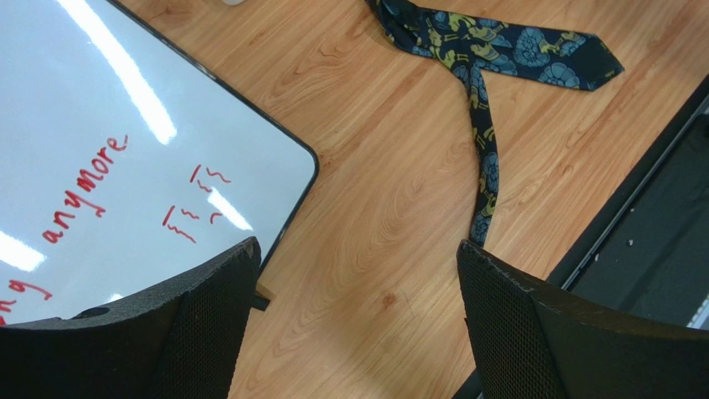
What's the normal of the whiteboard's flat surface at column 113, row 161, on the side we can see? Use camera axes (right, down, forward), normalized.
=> [0.53, 0.07, -0.85]
